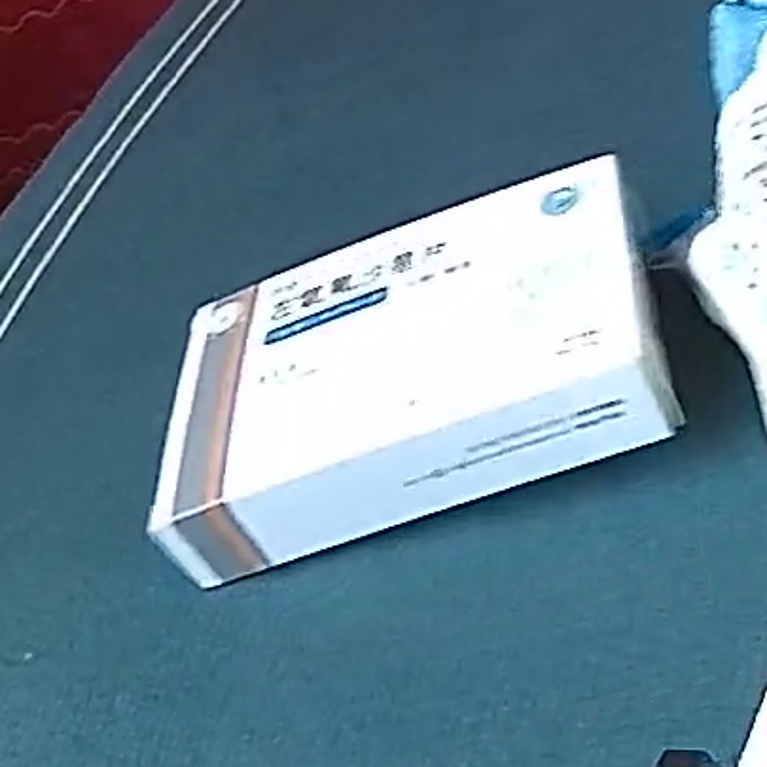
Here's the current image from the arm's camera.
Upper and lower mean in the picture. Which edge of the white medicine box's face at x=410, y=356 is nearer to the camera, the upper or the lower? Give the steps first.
Normal (right, down, forward): x=-0.45, y=-0.65, z=-0.62
Result: Lower.

